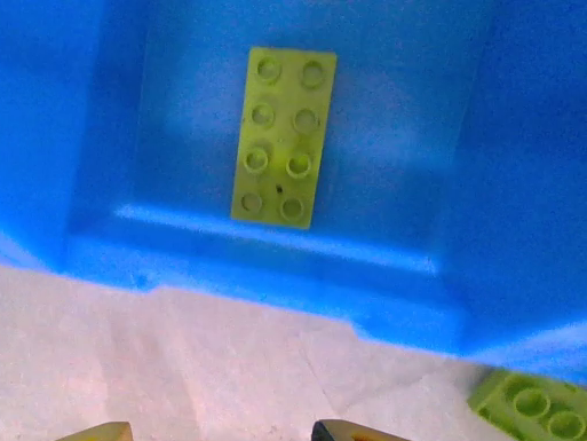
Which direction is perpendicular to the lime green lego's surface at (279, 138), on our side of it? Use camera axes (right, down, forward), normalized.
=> [-0.01, 0.12, -0.99]
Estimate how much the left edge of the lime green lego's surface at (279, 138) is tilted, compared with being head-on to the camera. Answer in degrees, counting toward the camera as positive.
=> -2
